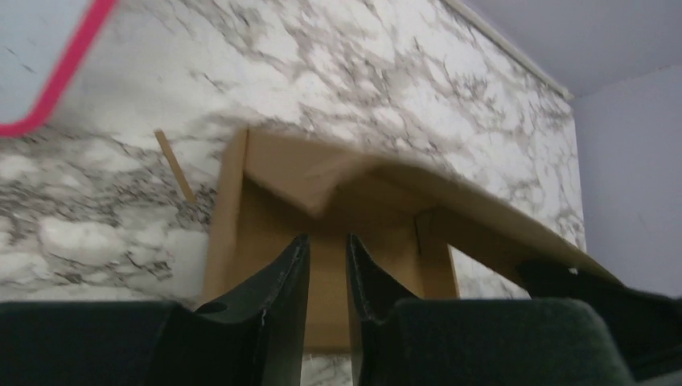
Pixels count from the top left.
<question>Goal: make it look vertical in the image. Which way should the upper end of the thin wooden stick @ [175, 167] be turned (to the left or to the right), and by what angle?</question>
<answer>Turn it 26° to the right</answer>
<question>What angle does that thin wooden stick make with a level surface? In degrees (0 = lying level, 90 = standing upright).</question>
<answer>0°</answer>
